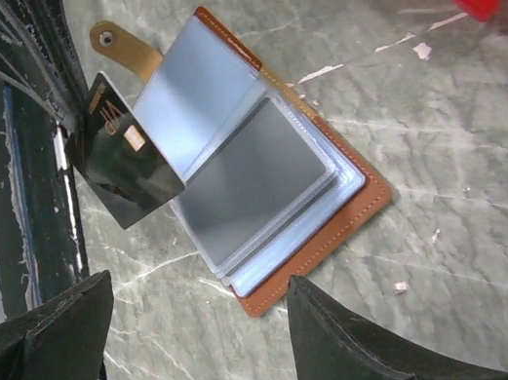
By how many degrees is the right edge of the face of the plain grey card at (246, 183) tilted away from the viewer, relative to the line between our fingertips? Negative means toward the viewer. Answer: -33
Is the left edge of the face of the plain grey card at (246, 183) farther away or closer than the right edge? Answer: farther away
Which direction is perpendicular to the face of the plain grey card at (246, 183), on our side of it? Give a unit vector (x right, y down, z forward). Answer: [-0.47, -0.04, -0.88]
